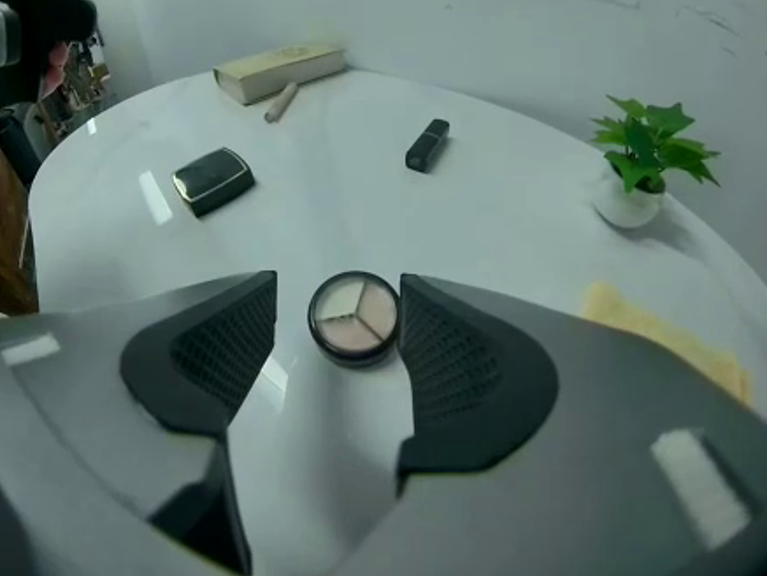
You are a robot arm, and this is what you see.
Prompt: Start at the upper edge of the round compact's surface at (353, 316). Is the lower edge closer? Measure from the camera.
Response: Yes.

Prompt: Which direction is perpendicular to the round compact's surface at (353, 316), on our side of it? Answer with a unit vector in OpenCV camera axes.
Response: (0.04, -0.43, -0.90)

